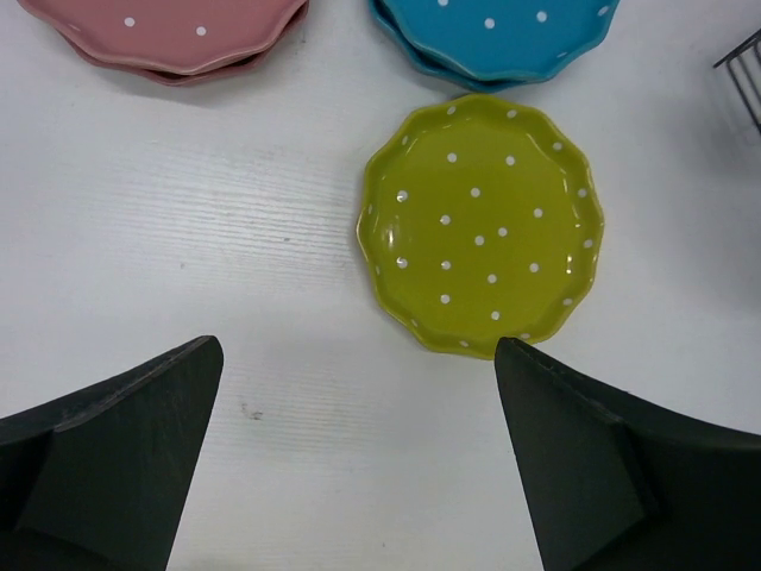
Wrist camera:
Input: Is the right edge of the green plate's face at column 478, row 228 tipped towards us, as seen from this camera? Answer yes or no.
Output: No.
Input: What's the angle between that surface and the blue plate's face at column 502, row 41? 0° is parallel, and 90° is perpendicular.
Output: 8°.
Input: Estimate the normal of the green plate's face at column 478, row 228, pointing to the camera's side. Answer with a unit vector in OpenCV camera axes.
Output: [0.18, 0.02, -0.98]
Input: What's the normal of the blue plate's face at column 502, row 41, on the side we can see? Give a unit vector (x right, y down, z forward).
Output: [0.16, -0.11, -0.98]
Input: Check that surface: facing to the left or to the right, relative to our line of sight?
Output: Right.
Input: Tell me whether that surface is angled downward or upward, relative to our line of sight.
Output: Up.
